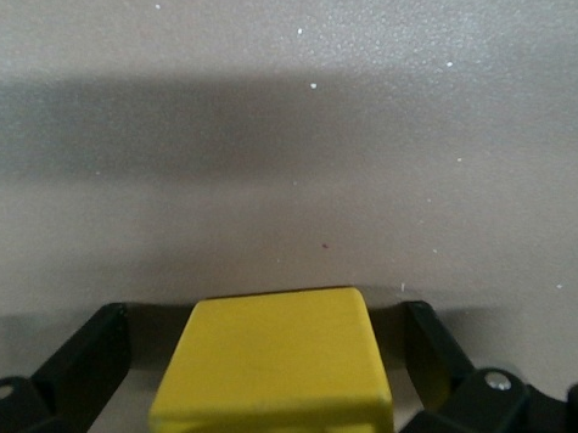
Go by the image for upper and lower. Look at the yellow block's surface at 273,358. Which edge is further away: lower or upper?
upper
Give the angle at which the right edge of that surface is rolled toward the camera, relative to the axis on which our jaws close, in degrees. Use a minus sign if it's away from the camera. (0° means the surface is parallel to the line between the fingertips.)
5
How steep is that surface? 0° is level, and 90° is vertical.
87 degrees
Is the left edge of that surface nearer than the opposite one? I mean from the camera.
nope
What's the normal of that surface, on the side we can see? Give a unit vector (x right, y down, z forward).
[-0.10, -0.94, -0.33]
